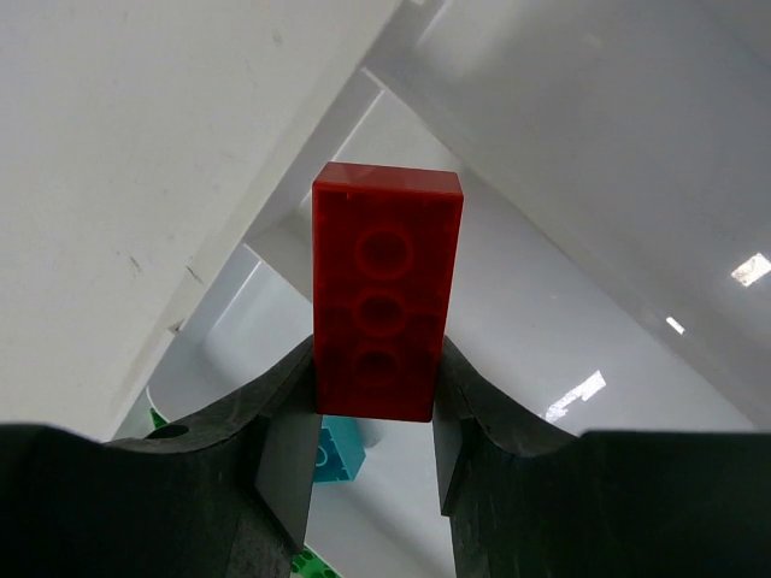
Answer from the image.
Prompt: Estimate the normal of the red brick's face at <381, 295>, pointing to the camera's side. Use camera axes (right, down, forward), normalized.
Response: (-0.03, 0.46, -0.89)

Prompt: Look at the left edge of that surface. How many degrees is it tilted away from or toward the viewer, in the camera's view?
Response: away by 3°

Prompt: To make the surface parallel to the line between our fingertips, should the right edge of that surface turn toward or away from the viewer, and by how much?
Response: 0°

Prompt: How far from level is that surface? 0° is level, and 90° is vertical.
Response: 18°

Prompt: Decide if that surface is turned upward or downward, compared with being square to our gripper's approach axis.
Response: up

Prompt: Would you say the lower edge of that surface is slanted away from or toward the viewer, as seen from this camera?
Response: away

